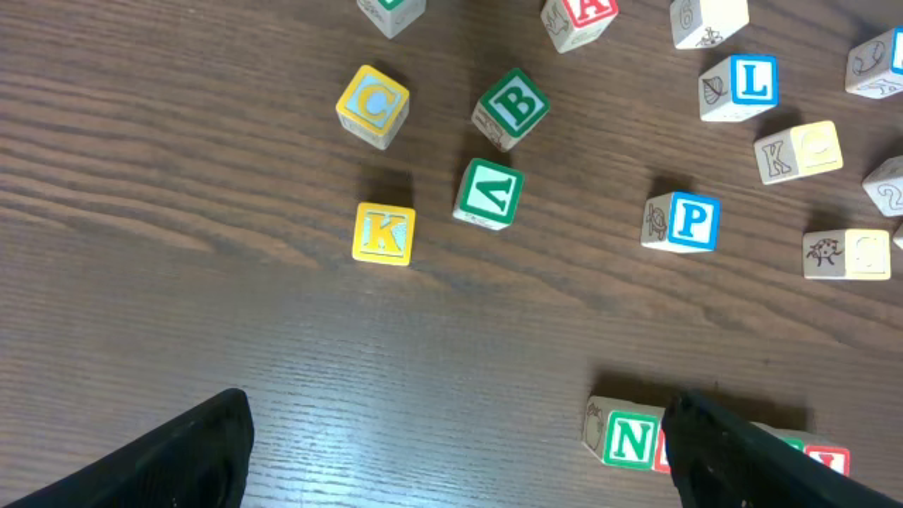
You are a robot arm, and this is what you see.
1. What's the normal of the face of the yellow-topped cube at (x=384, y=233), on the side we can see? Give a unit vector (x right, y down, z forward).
[0.09, -0.02, -1.00]
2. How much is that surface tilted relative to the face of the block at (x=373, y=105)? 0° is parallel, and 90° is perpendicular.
1 degree
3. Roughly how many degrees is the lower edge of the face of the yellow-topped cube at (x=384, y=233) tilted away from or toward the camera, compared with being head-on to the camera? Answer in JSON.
{"direction": "toward", "degrees": 4}
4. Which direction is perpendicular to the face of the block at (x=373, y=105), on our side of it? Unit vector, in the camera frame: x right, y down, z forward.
[0.10, 0.00, -0.99]
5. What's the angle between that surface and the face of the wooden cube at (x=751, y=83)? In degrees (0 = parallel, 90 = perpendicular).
2 degrees
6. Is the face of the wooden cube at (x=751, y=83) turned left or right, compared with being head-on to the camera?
right
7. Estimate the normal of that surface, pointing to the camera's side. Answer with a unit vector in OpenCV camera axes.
[0.10, -0.03, -0.99]
